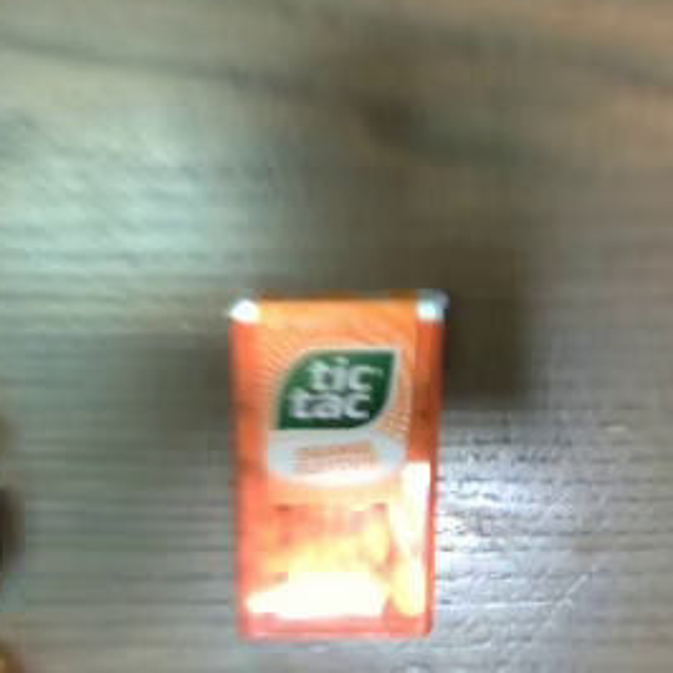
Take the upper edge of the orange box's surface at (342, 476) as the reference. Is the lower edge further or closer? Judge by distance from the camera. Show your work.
Normal (right, down, forward): x=0.05, y=0.19, z=-0.98
Result: further
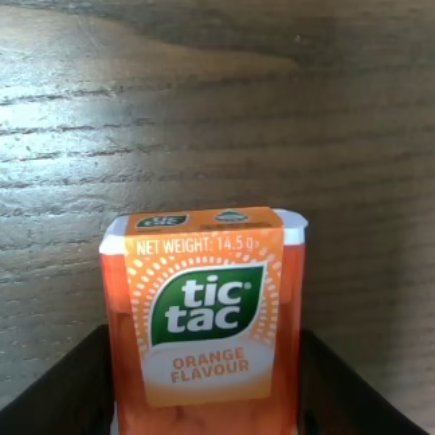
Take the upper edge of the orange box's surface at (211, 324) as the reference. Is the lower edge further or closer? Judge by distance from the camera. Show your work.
Normal (right, down, forward): x=0.11, y=0.25, z=-0.96
Result: further
